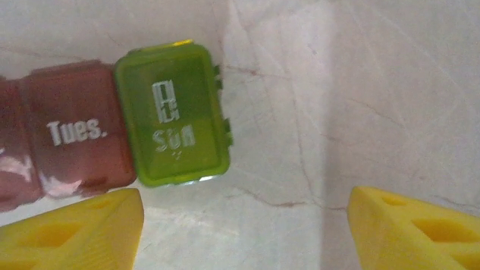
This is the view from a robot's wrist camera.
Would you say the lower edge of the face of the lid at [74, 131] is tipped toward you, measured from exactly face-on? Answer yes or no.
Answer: No.
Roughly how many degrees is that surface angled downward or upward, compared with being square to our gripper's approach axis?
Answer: Upward by 18 degrees.
